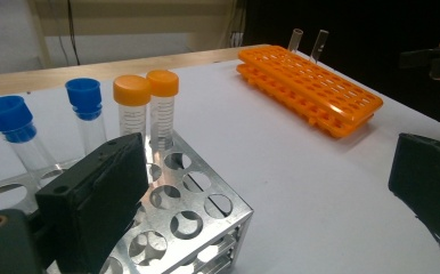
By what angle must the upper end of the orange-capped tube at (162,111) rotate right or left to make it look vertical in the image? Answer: turn it left by 4 degrees
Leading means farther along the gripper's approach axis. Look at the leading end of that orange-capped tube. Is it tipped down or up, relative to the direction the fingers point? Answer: down
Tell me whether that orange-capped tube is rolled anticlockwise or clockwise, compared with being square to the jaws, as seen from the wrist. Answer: clockwise
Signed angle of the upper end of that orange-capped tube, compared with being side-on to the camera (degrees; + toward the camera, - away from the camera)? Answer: 34
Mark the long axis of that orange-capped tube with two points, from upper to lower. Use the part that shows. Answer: (166,70) and (159,151)
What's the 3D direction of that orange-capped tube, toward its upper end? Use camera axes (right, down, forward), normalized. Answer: (0.20, -0.77, -0.60)
